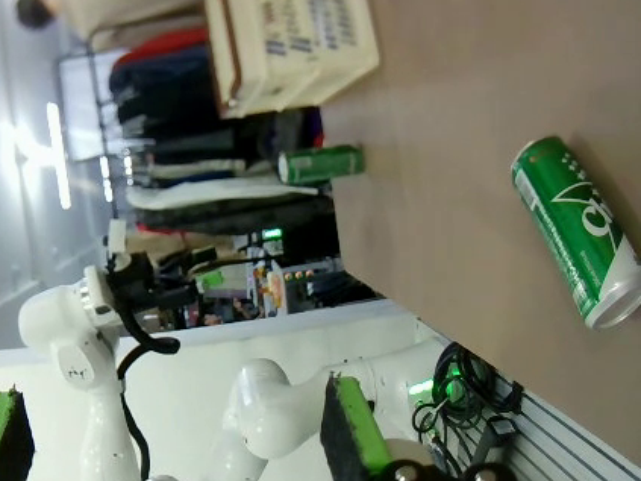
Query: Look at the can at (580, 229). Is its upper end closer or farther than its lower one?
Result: Farther
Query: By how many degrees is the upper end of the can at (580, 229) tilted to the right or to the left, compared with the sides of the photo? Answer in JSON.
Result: {"direction": "left", "degrees": 28}
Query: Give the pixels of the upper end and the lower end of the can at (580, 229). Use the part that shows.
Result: (529, 143) and (623, 319)
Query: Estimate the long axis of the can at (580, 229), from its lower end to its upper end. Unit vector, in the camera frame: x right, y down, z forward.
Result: [-0.21, -0.78, 0.59]
